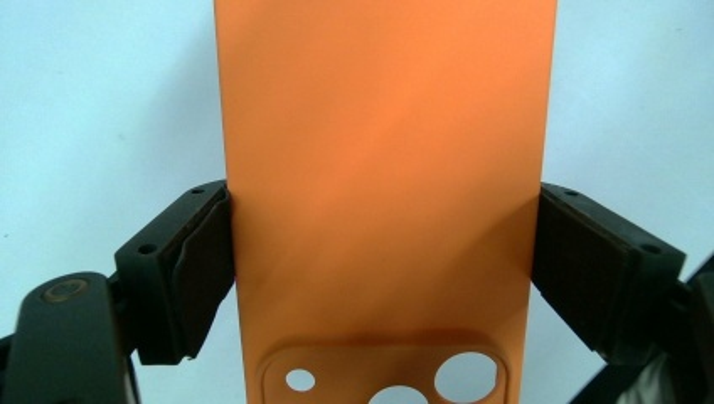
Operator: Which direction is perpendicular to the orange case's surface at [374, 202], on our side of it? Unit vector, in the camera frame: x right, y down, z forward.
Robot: [0.01, 0.20, -0.98]
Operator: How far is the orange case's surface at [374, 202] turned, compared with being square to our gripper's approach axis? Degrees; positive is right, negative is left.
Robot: 0
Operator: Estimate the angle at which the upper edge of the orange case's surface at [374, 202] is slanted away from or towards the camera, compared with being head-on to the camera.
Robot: Towards by 12 deg.
